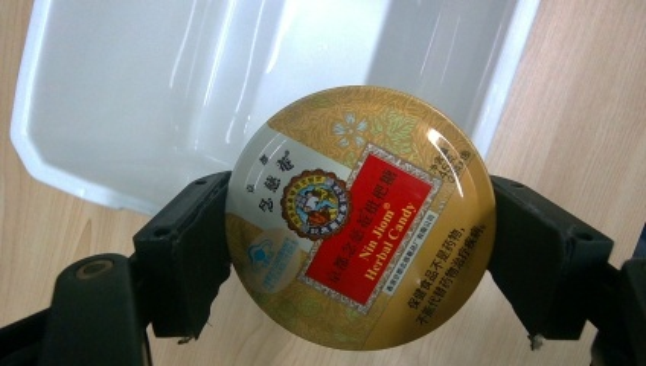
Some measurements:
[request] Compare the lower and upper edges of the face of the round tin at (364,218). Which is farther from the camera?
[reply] the lower edge
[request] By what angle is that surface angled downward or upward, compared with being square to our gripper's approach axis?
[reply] upward by 8°
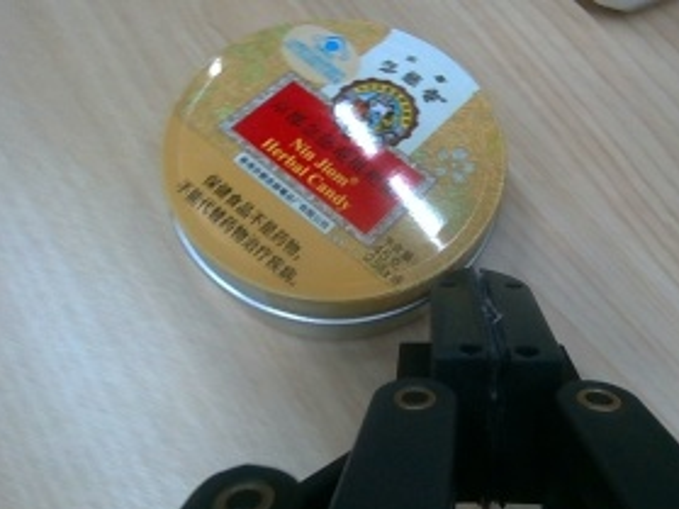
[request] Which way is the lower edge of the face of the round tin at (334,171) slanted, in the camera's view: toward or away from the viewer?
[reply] toward the viewer
